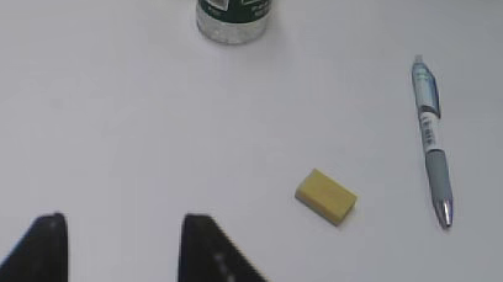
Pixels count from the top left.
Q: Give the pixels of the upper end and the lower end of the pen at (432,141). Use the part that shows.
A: (419,55) and (446,229)
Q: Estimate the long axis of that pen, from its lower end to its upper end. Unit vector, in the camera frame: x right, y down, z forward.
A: [0.07, -0.79, 0.61]
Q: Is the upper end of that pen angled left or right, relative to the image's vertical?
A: Left.
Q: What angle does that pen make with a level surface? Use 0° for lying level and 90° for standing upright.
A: 0°.
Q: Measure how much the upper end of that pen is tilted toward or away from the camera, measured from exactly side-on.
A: 38° away.
